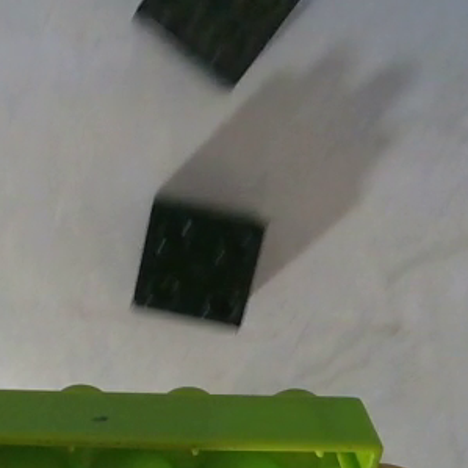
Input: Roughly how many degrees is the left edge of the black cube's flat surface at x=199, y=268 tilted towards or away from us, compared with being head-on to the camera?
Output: 0 degrees.
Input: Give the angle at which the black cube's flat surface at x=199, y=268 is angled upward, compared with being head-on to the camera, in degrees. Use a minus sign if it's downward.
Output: -12
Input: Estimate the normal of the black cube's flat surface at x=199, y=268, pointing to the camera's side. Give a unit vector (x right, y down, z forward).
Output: [0.05, 0.15, -0.99]
